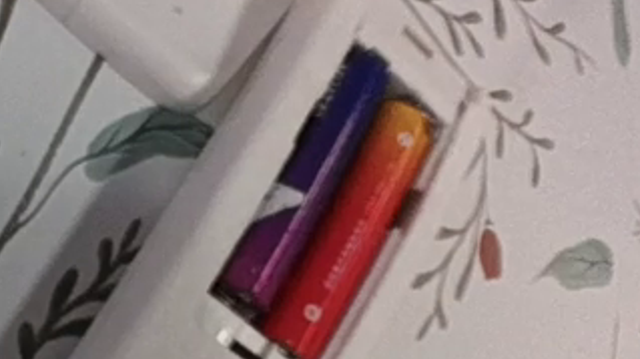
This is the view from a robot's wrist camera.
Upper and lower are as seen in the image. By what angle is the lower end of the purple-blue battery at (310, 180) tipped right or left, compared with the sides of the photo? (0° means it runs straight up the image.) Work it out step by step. Ends: lower (239, 303); upper (376, 54)
Result: 29 deg left
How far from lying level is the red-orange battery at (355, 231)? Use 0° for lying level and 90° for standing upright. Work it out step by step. Ends: lower (290, 353); upper (413, 106)
Axis, upper to lower (right, down, forward): (-0.44, 0.83, -0.34)
Up: (0.52, -0.07, -0.85)
Result: 0 deg
